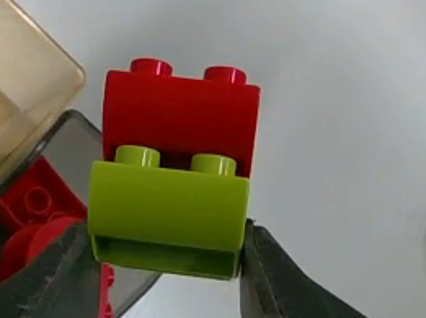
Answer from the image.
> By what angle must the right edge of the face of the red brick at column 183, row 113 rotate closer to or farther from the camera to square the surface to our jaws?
Turn it farther from the camera by 7°
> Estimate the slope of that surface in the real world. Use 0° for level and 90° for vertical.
48°
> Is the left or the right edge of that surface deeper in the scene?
The left edge
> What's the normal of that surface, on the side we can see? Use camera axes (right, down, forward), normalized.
(-0.10, 0.16, -0.98)
